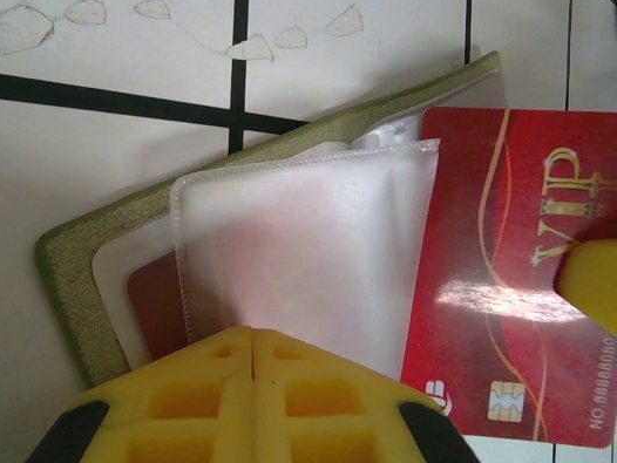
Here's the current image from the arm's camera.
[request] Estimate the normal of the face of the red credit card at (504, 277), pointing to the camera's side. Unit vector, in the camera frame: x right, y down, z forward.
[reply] [0.01, 0.21, -0.98]
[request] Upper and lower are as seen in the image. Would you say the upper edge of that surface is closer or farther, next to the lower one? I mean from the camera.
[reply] Closer.
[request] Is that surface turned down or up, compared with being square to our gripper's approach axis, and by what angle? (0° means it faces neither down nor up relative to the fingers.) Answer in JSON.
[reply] {"direction": "up", "degrees": 20}
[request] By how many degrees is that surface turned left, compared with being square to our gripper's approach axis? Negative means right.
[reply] 7
